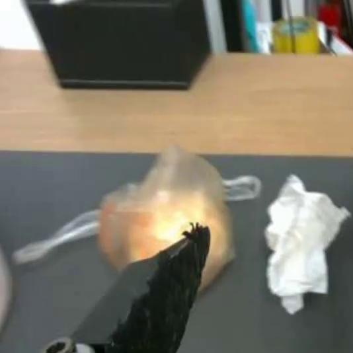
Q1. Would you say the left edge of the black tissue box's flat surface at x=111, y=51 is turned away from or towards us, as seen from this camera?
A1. Away.

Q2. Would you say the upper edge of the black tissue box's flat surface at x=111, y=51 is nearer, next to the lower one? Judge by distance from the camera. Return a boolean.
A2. True

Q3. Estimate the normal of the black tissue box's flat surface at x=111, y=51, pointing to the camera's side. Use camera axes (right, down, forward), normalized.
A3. [-0.34, 0.60, -0.73]

